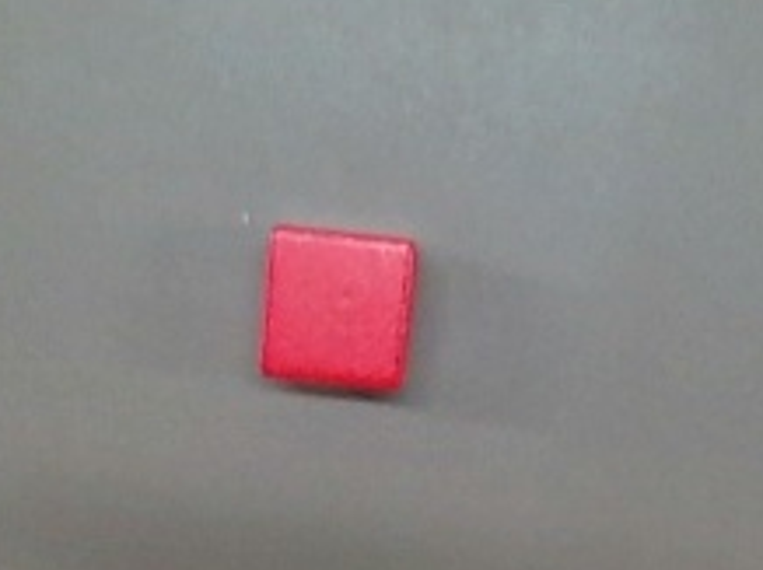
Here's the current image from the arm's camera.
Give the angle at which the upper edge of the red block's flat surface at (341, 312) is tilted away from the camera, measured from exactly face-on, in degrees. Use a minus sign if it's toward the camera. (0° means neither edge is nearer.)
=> -3
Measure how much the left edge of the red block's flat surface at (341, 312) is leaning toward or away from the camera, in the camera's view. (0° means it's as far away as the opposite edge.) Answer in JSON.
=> {"direction": "away", "degrees": 4}
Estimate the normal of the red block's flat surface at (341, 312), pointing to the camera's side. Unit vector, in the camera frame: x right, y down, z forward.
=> [-0.05, 0.03, -1.00]
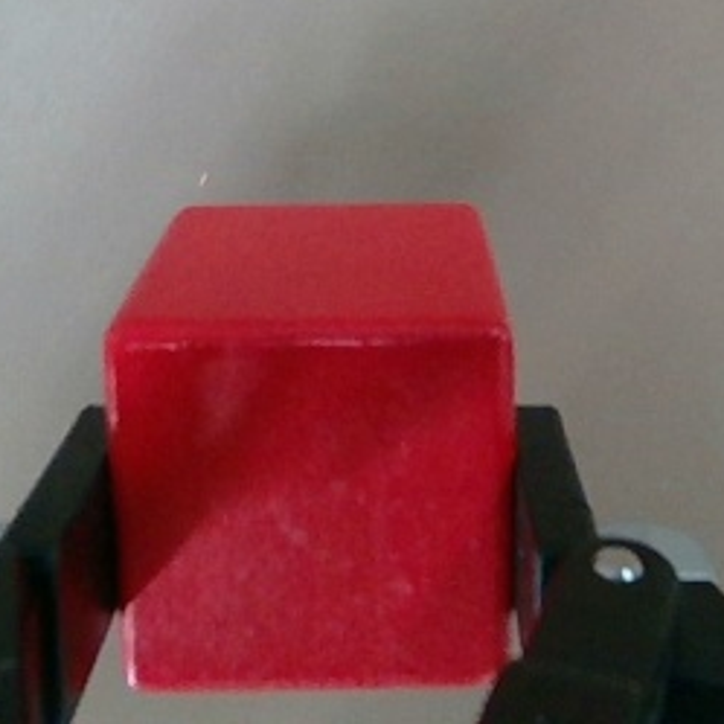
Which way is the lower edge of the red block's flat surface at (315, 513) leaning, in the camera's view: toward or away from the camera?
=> Away
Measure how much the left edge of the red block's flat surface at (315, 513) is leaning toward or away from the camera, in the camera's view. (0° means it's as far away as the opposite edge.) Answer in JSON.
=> {"direction": "away", "degrees": 3}
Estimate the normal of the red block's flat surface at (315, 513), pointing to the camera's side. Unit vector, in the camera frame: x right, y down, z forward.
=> [-0.01, 0.38, -0.92]
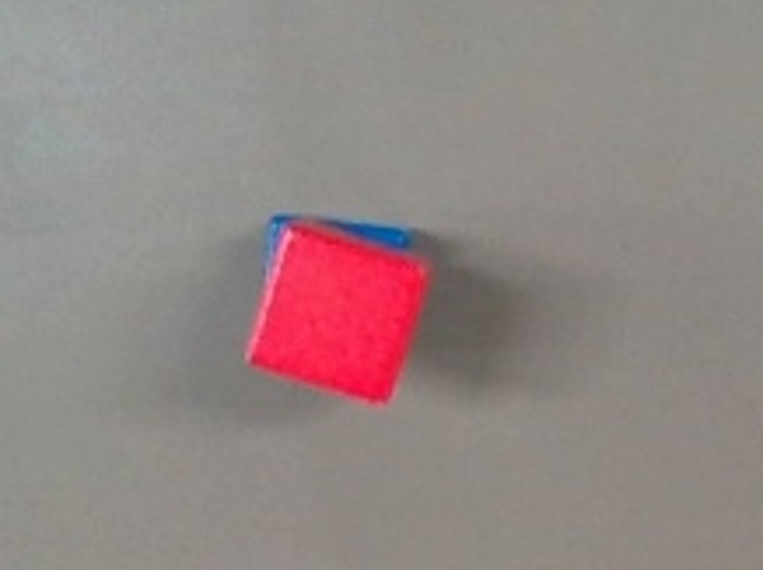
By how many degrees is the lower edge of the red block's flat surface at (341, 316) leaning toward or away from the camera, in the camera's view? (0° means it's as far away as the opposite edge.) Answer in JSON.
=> {"direction": "away", "degrees": 7}
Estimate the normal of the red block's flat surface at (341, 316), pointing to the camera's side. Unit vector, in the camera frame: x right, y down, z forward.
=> [-0.06, 0.11, -0.99]
